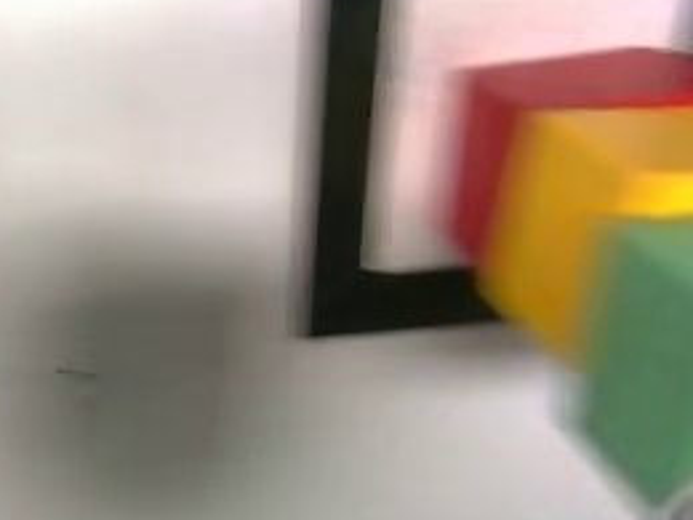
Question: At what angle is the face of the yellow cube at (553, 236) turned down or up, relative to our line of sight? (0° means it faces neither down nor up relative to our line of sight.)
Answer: Down by 5 degrees

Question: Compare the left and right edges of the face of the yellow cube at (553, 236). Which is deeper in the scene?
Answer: Left

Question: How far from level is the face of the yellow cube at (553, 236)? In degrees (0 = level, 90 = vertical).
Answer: 89 degrees

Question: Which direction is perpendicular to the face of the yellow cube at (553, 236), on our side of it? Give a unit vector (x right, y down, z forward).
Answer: x=-0.96, y=0.05, z=-0.28

